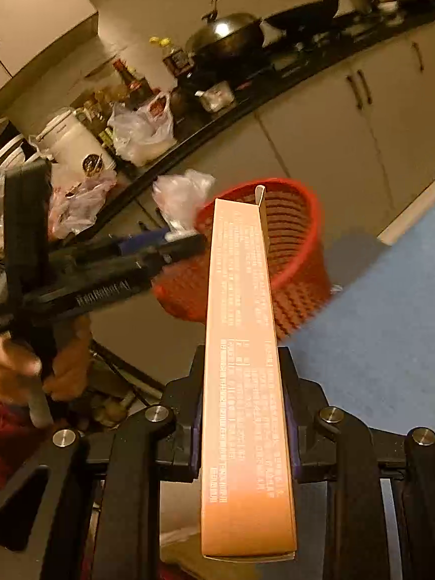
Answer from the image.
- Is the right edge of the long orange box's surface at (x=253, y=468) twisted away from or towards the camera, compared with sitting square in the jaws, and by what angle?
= away from the camera by 2°
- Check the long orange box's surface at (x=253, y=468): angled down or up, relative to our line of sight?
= up
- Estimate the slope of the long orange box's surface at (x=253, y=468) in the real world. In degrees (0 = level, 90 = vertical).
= 31°
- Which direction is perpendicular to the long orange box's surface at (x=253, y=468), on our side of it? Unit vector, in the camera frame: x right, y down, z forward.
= (-0.01, -0.76, -0.65)
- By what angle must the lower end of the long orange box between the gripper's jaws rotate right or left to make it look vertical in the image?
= turn it left by 1°
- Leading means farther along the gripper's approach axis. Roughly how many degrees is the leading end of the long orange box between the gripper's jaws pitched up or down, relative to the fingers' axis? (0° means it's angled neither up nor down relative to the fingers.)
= up by 27°
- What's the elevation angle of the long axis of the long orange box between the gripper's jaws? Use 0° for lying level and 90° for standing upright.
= 4°
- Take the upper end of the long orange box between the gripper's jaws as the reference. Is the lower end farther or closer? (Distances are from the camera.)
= closer
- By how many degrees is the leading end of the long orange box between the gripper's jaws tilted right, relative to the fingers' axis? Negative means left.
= -1
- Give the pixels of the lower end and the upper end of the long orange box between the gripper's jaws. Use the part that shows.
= (x=247, y=562) and (x=238, y=198)
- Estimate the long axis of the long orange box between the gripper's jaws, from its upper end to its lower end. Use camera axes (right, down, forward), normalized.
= (-0.04, 0.70, -0.71)
